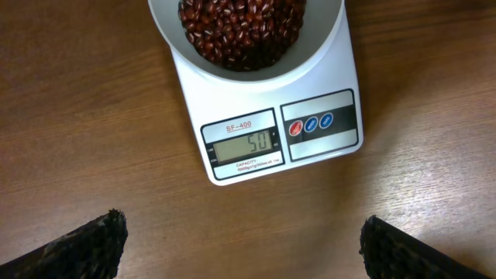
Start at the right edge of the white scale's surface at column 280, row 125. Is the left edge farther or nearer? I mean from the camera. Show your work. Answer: Normal (right, down, forward): (0.08, 0.25, -0.96)
Result: Nearer
